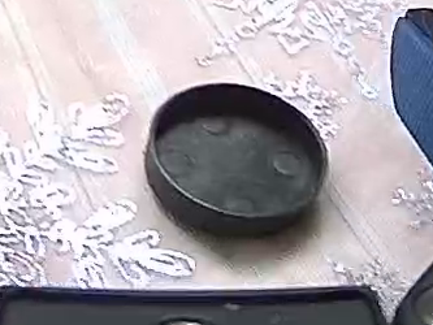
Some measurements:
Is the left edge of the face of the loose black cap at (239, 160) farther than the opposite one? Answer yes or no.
no
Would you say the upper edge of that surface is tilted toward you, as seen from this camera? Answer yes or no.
no
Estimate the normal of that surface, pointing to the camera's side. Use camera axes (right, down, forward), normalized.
(0.11, -0.58, -0.81)
